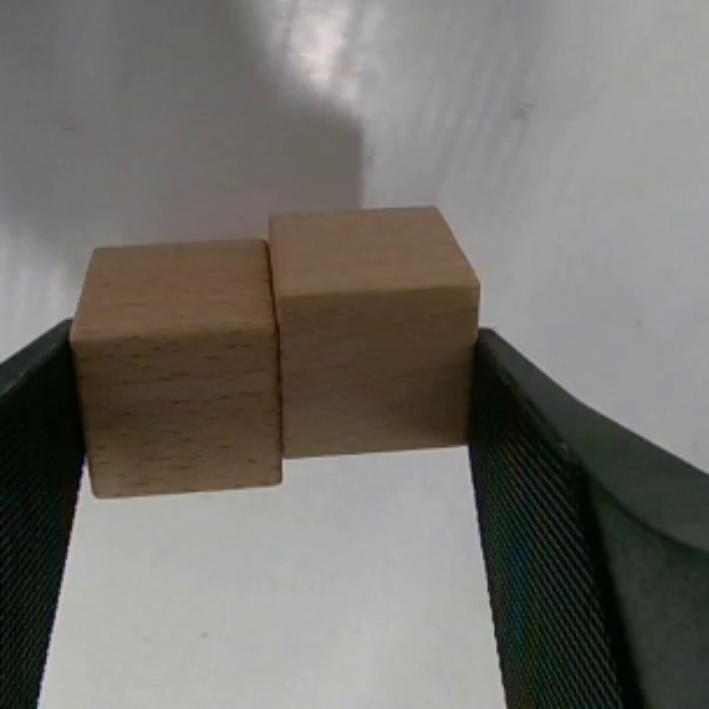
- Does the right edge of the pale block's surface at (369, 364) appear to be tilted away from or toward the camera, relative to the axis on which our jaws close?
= away
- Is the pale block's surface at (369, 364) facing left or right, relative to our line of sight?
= right
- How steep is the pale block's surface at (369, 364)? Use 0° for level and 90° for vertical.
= 6 degrees
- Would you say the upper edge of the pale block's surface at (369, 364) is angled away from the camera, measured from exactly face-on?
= no
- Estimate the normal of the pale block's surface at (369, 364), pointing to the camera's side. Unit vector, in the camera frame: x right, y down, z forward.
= x=0.17, y=0.55, z=-0.82
